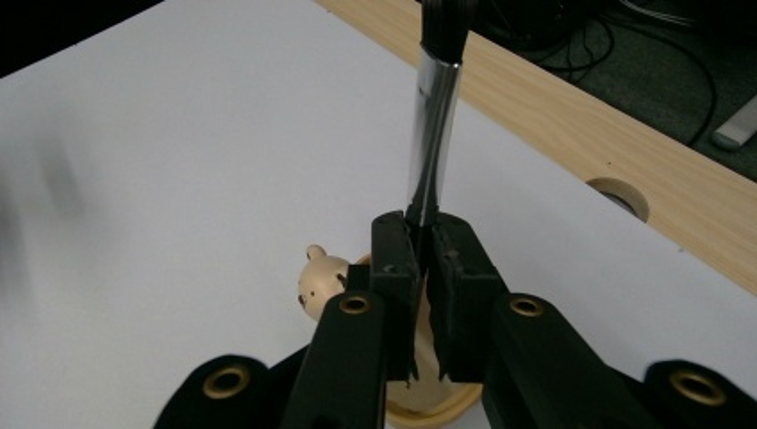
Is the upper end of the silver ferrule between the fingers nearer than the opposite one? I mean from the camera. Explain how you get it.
Ends: upper (442, 50); lower (422, 226)
Axis, lower to upper (right, down, forward): (0.02, -0.78, -0.62)
Result: yep
